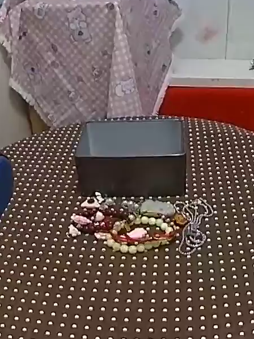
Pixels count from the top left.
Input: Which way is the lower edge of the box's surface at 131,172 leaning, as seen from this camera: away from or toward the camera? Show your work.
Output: Normal (right, down, forward): (-0.07, 0.59, -0.80)
Result: away
